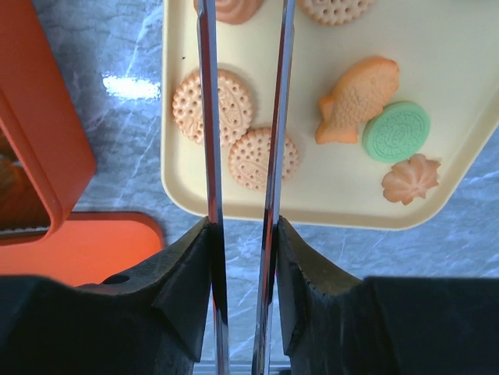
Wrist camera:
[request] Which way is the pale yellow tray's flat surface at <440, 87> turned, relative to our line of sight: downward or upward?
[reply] Down
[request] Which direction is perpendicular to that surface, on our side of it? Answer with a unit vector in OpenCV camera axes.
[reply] [0.06, 0.59, -0.81]
